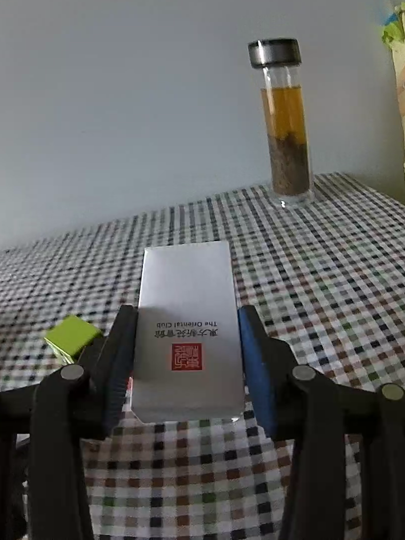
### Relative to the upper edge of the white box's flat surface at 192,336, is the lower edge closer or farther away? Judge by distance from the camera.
closer

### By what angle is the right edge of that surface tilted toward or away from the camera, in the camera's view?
4° toward

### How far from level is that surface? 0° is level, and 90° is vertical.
22°

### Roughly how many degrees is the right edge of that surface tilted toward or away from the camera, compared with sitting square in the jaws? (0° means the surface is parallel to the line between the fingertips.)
5° toward

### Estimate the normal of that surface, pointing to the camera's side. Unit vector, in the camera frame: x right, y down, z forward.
[-0.04, -0.58, -0.82]

